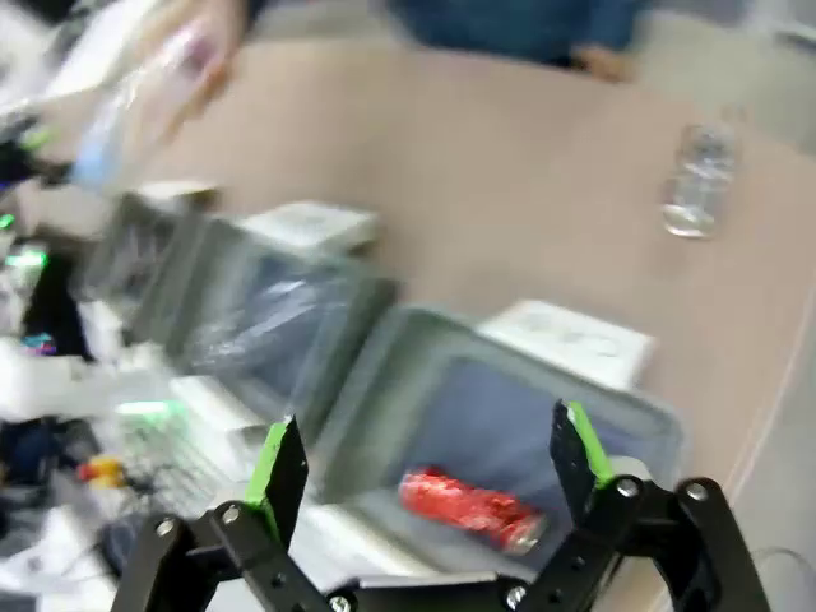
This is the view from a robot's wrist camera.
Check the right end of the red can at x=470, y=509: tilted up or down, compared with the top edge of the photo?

Down

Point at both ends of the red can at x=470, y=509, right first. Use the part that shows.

x=542, y=534 and x=400, y=482

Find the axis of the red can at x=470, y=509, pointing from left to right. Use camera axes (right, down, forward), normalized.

(0.89, 0.24, -0.39)

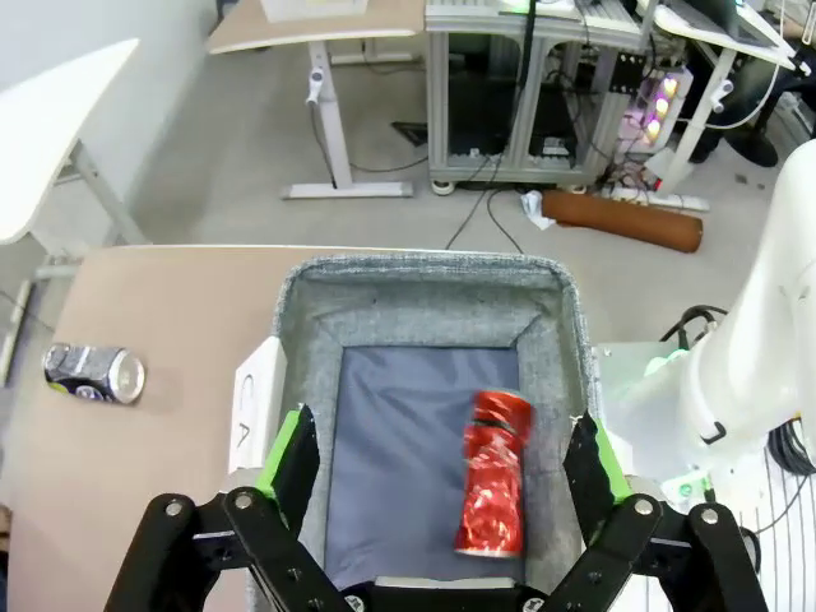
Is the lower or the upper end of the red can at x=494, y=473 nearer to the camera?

Lower

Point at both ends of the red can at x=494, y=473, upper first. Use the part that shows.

x=500, y=391 and x=486, y=556

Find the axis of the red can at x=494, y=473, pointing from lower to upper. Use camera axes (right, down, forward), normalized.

(0.14, -0.82, 0.55)

